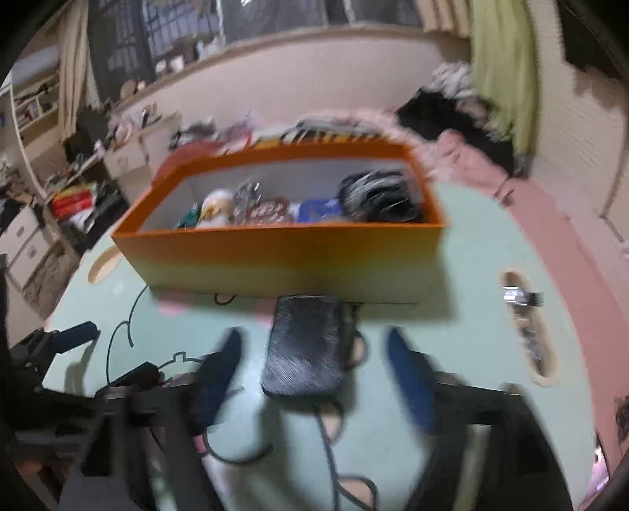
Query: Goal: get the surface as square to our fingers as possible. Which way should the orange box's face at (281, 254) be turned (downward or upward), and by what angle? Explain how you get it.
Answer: Normal (right, down, forward): x=-0.09, y=0.72, z=-0.69
Fingers: x=0.00, y=-0.21, z=0.98
Result: Turn it 34° up
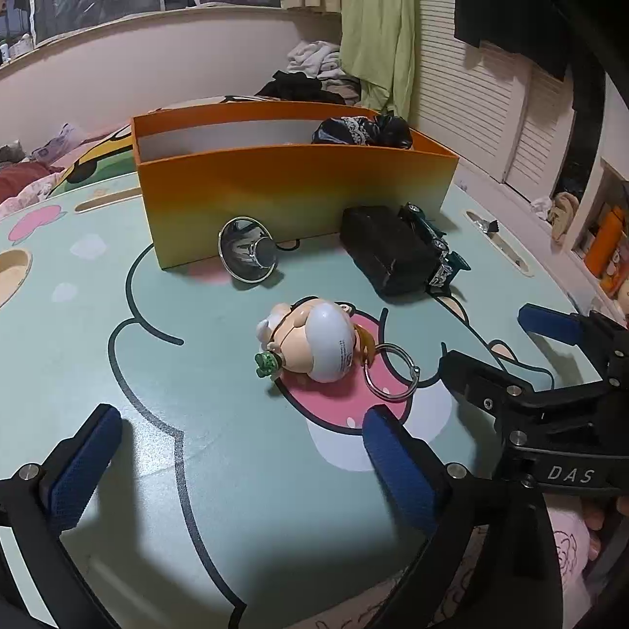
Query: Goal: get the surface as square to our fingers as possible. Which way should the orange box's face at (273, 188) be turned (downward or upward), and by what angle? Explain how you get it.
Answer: Normal (right, down, forward): x=0.45, y=0.75, z=-0.48
Fingers: x=-0.25, y=-0.23, z=0.94
Result: Turn it 39° up
